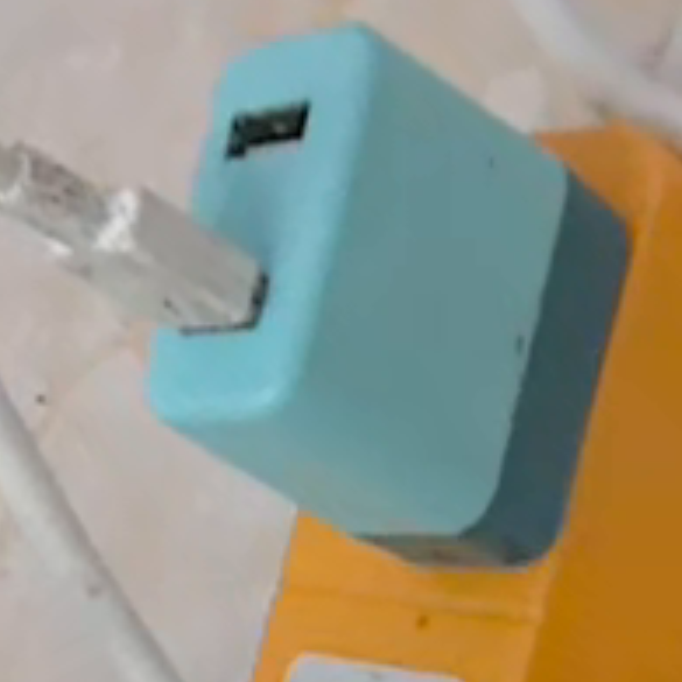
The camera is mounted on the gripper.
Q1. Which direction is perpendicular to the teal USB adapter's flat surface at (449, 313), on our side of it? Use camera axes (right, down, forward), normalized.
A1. x=0.65, y=-0.05, z=-0.76

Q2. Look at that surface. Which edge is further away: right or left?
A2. the right edge

